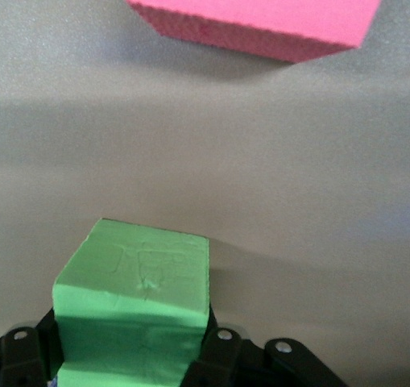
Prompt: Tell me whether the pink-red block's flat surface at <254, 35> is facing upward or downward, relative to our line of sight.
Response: Downward.

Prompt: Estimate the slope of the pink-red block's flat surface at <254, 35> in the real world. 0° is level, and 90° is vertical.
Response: 89°.

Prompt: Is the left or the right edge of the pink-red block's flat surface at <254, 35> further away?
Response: The left edge.

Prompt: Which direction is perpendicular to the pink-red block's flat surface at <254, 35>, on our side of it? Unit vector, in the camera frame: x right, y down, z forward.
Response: x=-0.25, y=0.91, z=0.32

